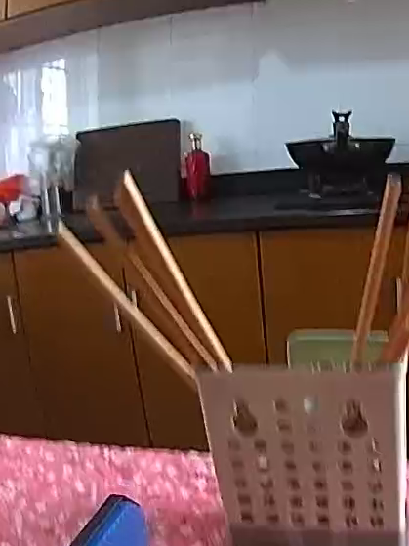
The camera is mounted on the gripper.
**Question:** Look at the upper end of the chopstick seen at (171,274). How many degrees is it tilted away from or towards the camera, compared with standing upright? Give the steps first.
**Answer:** Ends: upper (117,175); lower (229,370)
Axis, lower to upper (right, down, forward): x=-0.46, y=-0.82, z=-0.34
Up: x=-0.09, y=-0.98, z=-0.17
Result: towards the camera by 11°

